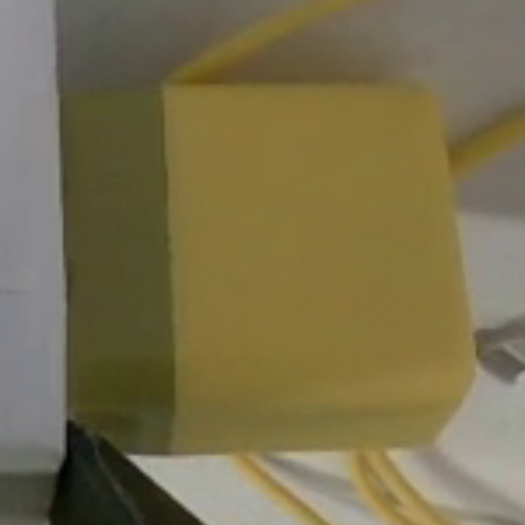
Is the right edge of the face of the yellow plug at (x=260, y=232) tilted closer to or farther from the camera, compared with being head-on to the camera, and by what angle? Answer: 14 degrees farther
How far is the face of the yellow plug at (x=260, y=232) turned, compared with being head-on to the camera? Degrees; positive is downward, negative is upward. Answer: -25
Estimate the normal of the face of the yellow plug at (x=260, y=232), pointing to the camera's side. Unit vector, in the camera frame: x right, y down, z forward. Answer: x=0.22, y=-0.40, z=-0.89
